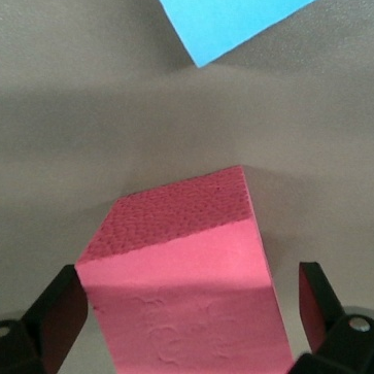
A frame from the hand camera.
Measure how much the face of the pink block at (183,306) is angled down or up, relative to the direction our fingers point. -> Down by 3°.
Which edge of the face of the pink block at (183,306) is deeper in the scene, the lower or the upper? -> Lower.
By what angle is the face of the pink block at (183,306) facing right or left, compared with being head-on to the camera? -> Left by 7°.
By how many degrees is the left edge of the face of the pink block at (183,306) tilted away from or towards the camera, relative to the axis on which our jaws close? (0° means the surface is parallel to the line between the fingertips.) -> Away by 2°.
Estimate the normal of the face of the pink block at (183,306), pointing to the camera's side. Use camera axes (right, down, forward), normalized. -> (-0.10, 0.31, -0.95)
